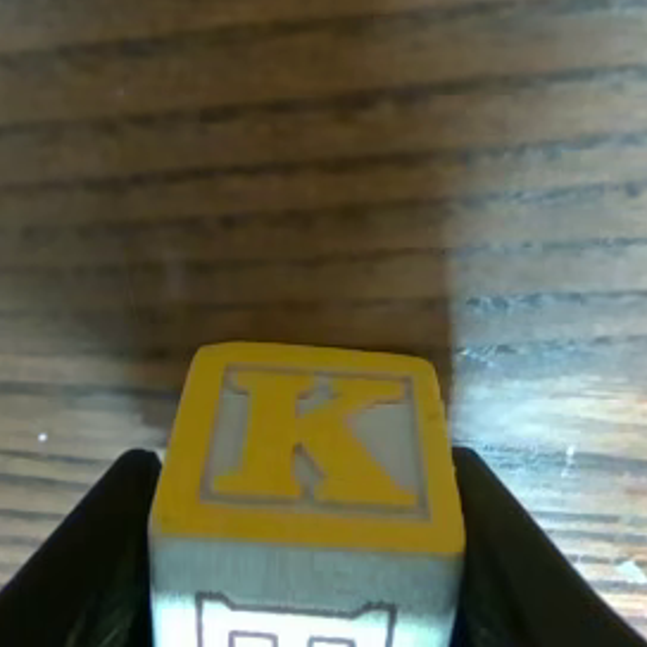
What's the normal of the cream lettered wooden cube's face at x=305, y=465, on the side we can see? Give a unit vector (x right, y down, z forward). (0.03, -0.75, -0.66)
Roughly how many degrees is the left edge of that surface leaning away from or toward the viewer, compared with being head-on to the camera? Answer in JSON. {"direction": "toward", "degrees": 1}
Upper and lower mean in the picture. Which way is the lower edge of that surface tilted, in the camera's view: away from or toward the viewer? toward
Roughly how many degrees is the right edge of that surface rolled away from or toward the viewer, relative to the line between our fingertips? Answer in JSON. {"direction": "toward", "degrees": 1}
